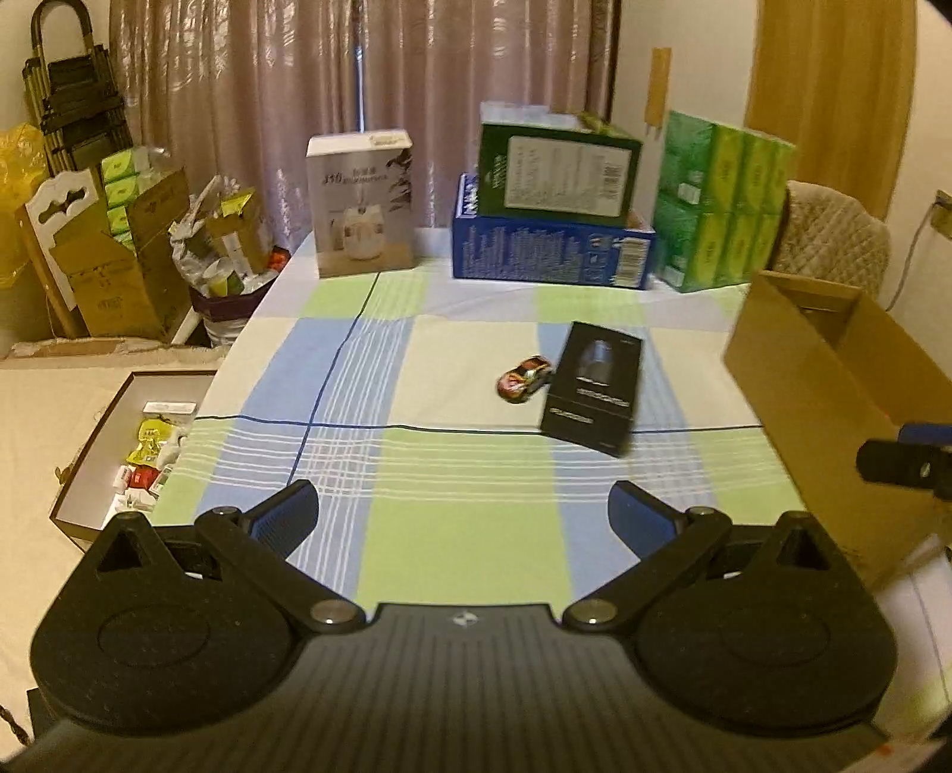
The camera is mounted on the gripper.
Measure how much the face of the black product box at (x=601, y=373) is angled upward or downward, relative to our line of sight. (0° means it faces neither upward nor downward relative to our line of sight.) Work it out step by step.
Normal (right, down, forward): (0.04, -0.74, -0.68)
Result: up by 51 deg

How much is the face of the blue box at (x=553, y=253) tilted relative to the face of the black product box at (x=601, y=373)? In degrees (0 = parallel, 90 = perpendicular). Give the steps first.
Normal (right, down, forward): (0.01, 0.65, -0.76)
Other normal: (0.04, -0.74, -0.68)
Result: 88 deg

